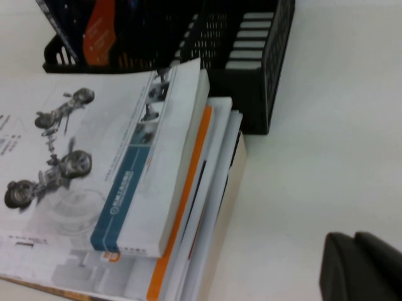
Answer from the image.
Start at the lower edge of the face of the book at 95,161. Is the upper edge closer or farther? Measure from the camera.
Farther
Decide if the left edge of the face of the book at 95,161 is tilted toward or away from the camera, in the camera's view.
Away
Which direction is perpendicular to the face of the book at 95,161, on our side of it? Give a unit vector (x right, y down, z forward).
[-0.18, -0.64, -0.75]
